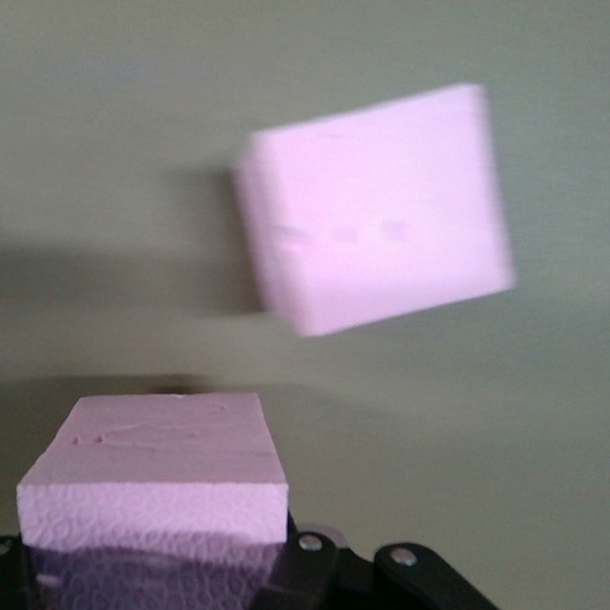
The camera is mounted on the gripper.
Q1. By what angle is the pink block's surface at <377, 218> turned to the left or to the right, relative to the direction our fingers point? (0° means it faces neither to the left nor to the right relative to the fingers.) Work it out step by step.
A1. Normal (right, down, forward): (0.22, 0.12, -0.97)
Fingers: (-0.21, -0.10, 0.97)
Result: 0 deg

